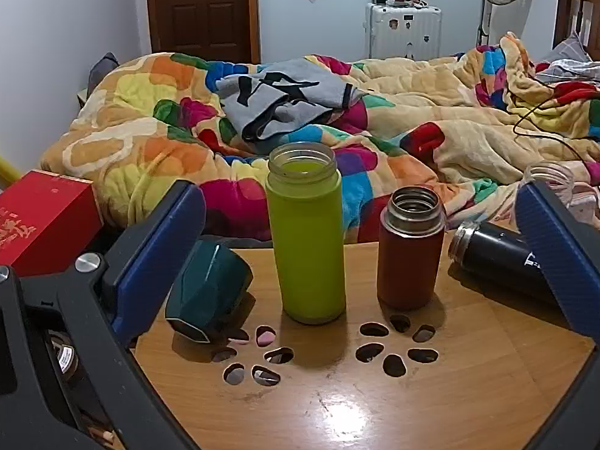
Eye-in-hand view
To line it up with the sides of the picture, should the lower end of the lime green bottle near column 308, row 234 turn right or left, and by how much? Turn it left by 5 degrees.
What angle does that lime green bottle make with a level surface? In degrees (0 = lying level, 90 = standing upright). 88 degrees.
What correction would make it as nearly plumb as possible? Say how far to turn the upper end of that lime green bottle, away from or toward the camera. Turn it toward the camera by 2 degrees.
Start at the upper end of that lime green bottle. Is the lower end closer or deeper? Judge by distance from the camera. Deeper.
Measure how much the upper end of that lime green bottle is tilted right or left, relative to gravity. Left by 1 degree.
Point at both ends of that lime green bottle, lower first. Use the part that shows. column 317, row 325 and column 302, row 142
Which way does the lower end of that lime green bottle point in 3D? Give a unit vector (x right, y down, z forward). [0.06, 0.81, 0.59]
